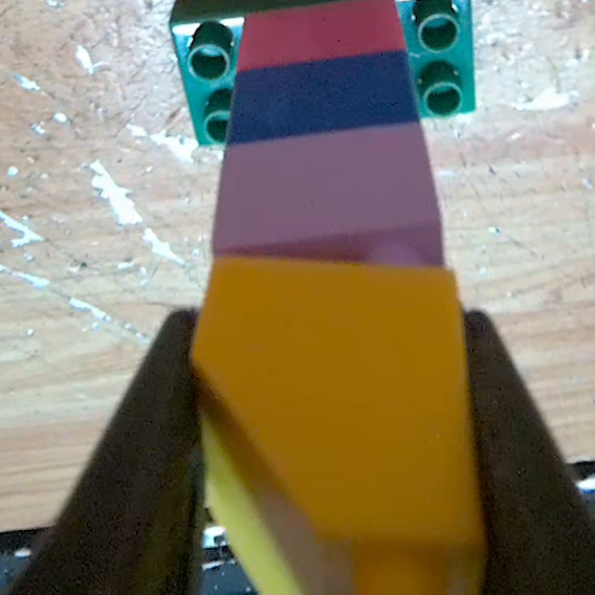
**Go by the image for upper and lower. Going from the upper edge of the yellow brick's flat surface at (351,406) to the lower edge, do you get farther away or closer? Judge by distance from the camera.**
Closer

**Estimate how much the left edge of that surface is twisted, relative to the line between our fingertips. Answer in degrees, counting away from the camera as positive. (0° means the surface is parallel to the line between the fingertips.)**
1

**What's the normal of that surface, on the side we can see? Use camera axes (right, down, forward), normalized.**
x=-0.04, y=-0.50, z=-0.87

